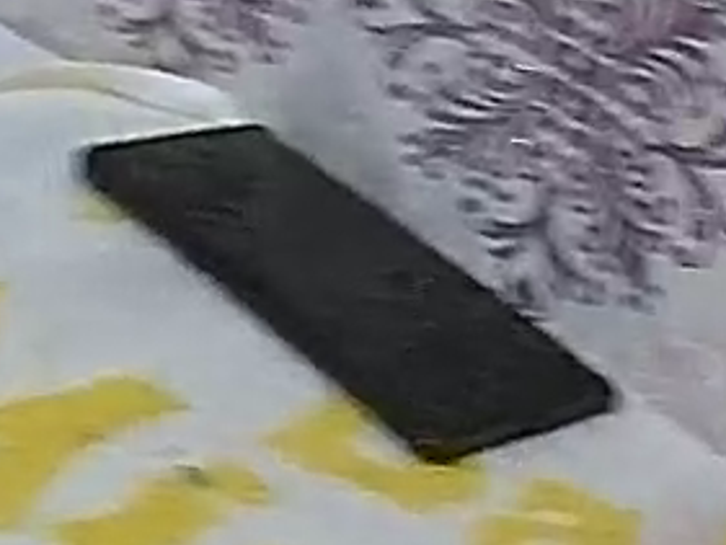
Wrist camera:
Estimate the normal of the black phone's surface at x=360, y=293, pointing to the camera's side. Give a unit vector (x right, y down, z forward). [0.22, -0.85, -0.47]
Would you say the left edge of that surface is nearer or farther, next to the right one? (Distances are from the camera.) Nearer.
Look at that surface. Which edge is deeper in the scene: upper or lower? The upper edge.
